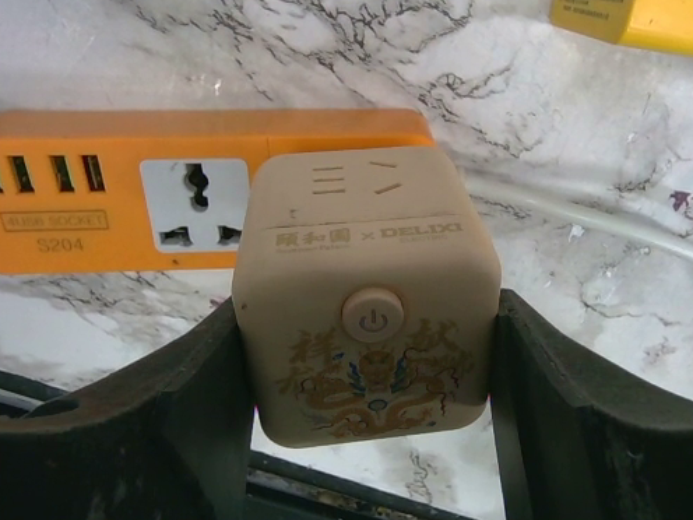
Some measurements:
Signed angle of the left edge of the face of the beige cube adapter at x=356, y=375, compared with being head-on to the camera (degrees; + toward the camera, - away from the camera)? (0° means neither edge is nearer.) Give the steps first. Normal (right, down, forward): x=0.04, y=0.50, z=-0.87
Result: 5
